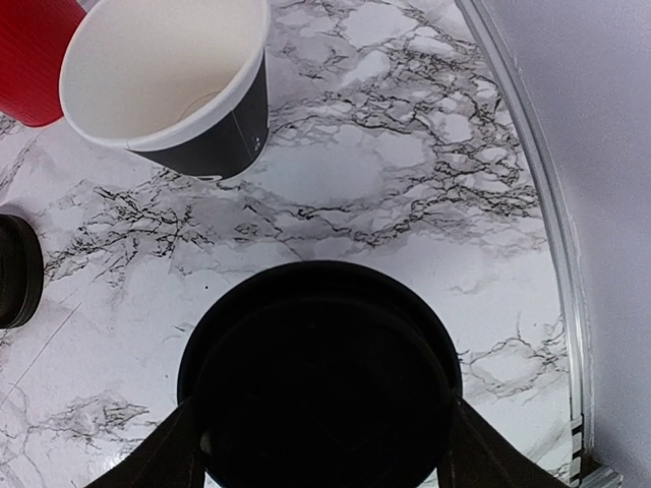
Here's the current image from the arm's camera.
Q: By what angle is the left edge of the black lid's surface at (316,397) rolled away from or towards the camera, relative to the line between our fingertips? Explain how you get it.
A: Normal (right, down, forward): x=-0.01, y=-0.02, z=-1.00
Line between the fingertips: x=1.00, y=-0.01, z=0.02
Result: away from the camera by 2°
